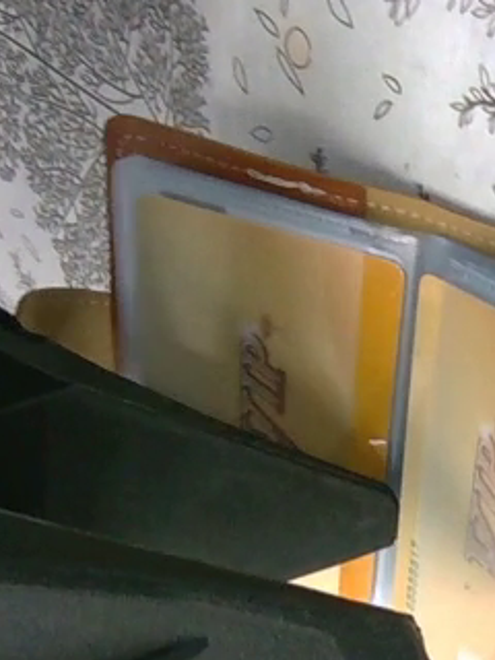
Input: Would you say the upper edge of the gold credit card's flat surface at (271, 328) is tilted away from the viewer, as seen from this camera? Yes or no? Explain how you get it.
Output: Normal (right, down, forward): x=-0.64, y=0.26, z=-0.73
Result: No
